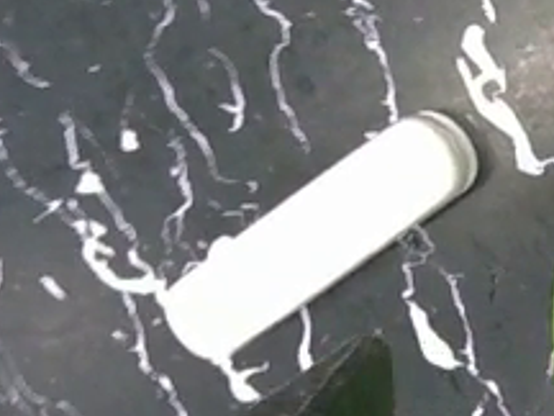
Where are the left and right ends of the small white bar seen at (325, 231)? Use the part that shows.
(181, 339) and (461, 129)
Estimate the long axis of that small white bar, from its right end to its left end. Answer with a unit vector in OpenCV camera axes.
[-0.73, 0.58, 0.36]
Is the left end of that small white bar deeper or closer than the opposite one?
deeper
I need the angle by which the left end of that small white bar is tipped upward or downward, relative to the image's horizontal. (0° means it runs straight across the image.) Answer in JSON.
{"direction": "down", "degrees": 37}
